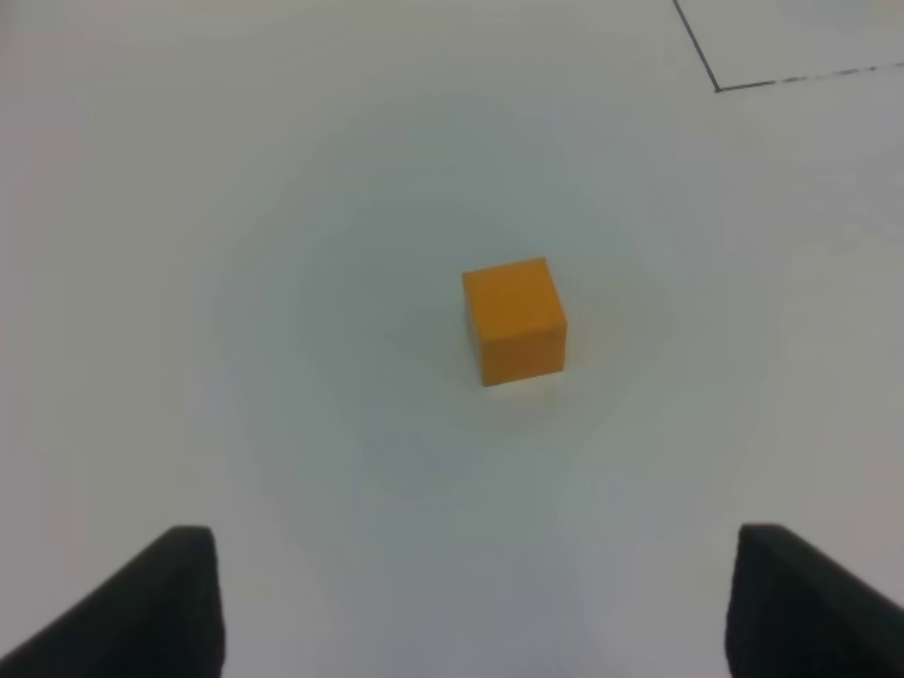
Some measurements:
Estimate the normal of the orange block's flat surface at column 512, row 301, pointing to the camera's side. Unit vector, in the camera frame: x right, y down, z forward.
[-0.09, -0.54, -0.84]
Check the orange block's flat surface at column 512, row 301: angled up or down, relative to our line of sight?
Up.
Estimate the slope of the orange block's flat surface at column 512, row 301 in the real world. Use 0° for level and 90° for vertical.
2°.
